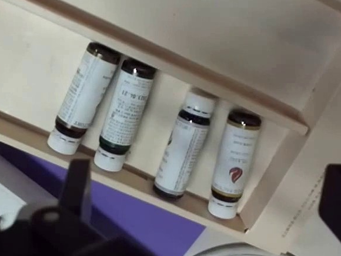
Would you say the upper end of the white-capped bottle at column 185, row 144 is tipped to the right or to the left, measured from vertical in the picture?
right
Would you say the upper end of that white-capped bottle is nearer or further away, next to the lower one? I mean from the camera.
nearer
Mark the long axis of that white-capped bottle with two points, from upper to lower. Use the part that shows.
column 206, row 92 and column 164, row 197
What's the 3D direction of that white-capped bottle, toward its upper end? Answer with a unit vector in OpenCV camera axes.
[0.35, -0.91, -0.21]
